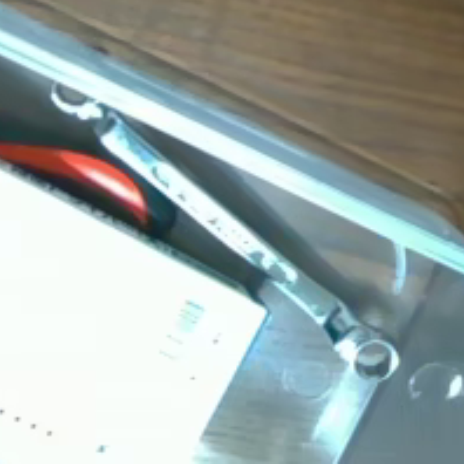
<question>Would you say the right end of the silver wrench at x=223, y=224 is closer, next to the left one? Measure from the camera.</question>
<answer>No.</answer>
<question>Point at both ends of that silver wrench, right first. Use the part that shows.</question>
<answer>x=395, y=369 and x=56, y=83</answer>
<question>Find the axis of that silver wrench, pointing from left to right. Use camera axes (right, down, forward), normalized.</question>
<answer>[0.74, 0.61, 0.27]</answer>
